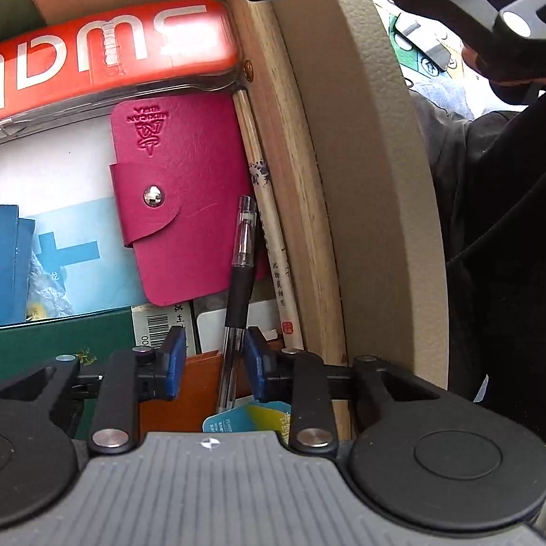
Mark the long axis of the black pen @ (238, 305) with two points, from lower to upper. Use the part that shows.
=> (222, 413) and (252, 196)
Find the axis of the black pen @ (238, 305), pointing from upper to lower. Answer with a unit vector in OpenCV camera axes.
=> (-0.12, 0.99, -0.04)
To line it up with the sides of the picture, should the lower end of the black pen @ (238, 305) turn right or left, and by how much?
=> Turn it 8 degrees right
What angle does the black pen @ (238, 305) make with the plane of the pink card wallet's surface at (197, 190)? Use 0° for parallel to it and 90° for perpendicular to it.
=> 0 degrees
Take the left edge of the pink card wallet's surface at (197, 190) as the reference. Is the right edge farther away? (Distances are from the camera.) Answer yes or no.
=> Yes
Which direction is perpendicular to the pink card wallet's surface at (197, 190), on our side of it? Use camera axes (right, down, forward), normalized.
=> (0.45, 0.03, -0.89)
